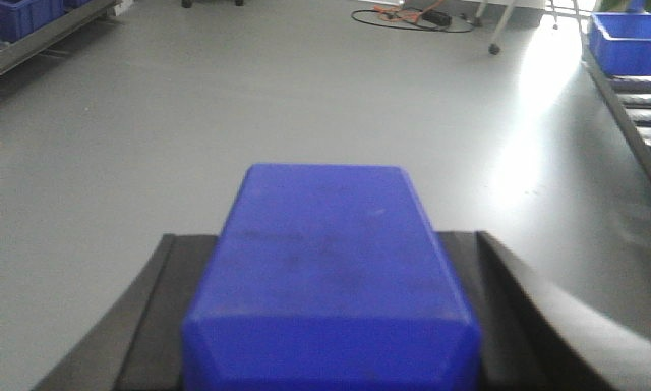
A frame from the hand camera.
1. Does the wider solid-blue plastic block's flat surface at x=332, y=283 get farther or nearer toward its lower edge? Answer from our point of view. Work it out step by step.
Normal (right, down, forward): (-0.02, -0.87, -0.50)
Result: Nearer
